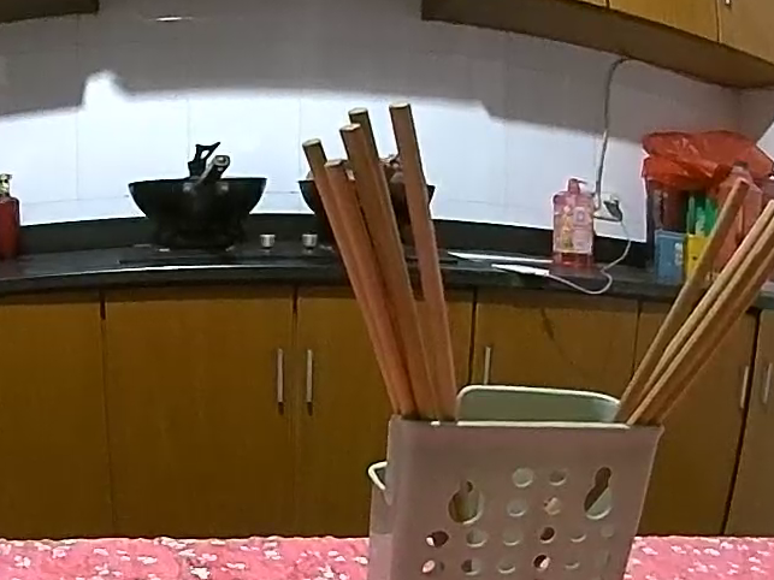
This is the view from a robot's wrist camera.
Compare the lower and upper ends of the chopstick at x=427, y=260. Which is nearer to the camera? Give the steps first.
Ends: lower x=448, y=418; upper x=399, y=104
Axis, upper to lower (right, down, forward): x=0.15, y=0.88, z=0.46
Result: the upper end

